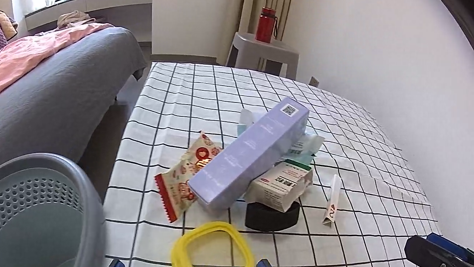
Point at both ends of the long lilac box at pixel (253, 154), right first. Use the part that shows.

(303, 104) and (202, 205)

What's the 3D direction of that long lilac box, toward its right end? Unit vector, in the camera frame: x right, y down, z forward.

[0.67, -0.63, 0.40]

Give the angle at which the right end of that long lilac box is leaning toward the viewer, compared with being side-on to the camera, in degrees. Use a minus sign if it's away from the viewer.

-25

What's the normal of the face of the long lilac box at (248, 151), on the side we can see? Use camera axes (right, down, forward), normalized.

[-0.09, -0.62, -0.78]

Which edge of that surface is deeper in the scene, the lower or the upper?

upper

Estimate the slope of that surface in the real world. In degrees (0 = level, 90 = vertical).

24°

